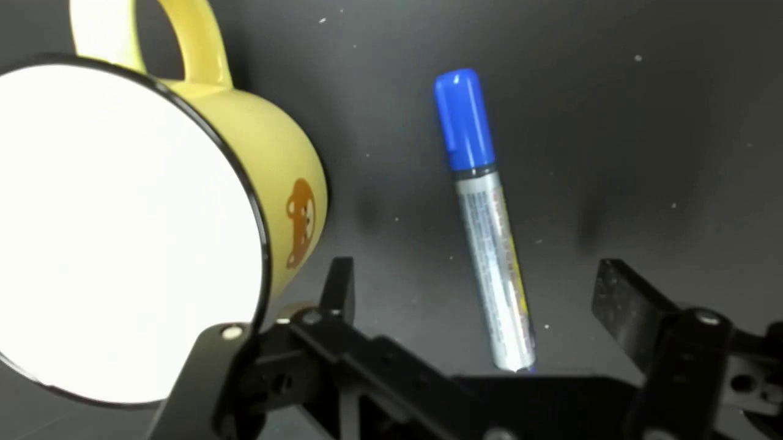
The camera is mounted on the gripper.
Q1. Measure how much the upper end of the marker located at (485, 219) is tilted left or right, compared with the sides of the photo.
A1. Left by 13°

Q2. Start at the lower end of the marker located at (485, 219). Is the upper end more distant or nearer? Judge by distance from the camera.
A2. Nearer

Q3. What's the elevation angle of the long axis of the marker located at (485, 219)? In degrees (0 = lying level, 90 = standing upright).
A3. 1°

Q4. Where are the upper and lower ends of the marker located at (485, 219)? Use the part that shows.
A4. (452, 71) and (519, 370)

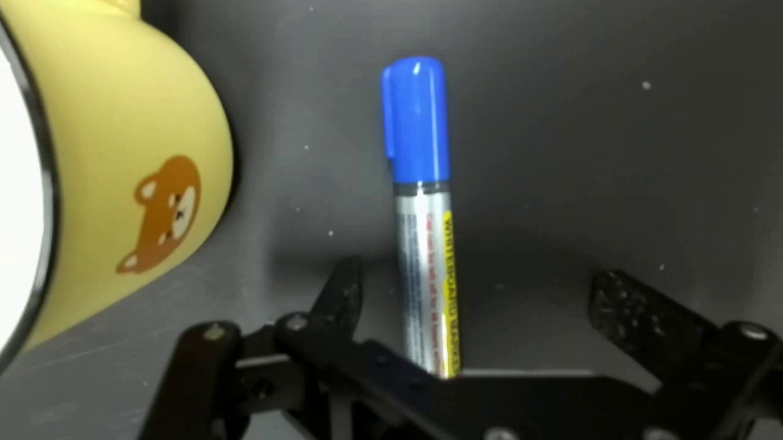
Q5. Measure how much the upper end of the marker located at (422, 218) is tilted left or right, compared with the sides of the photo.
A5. Left by 4°

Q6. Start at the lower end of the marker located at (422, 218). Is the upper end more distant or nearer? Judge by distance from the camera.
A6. Nearer

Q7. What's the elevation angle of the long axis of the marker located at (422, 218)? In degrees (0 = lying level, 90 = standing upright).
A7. 0°

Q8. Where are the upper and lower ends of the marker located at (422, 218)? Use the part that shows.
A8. (410, 57) and (433, 378)

